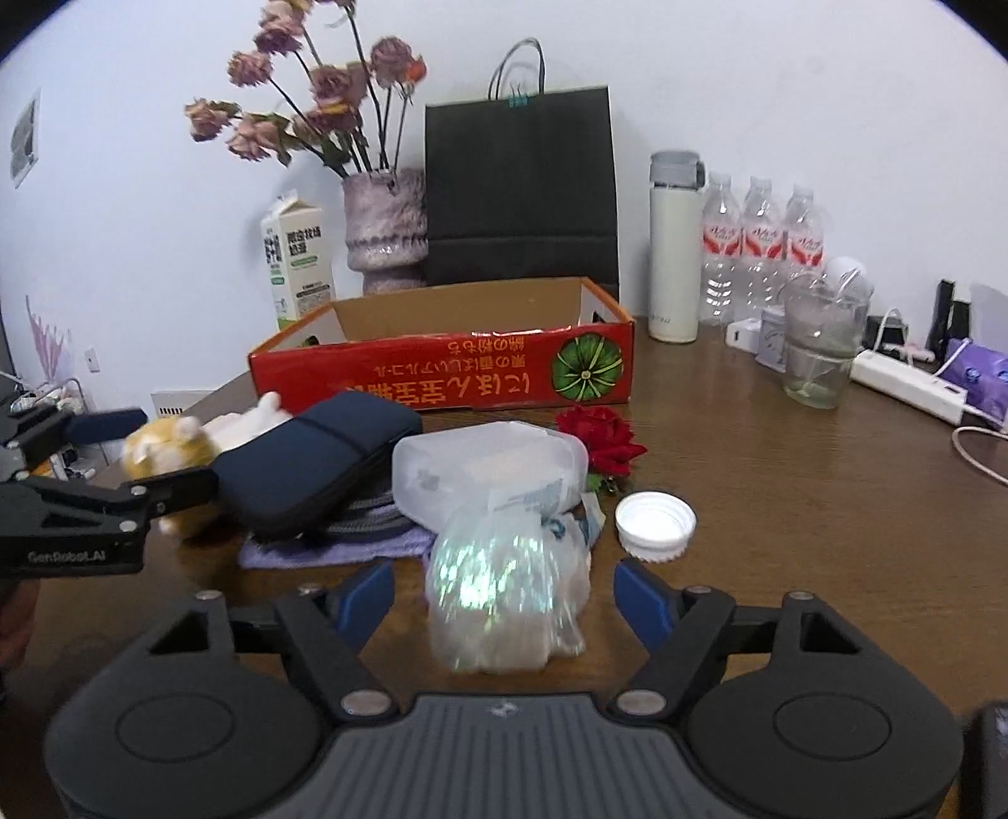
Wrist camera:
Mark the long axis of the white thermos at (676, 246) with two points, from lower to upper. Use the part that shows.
(673, 343) and (675, 149)
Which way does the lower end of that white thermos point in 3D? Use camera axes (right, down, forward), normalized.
(0.06, 0.91, 0.41)
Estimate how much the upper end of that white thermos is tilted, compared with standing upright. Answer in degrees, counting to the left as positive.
1
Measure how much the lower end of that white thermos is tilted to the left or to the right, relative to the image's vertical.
1 degree to the left
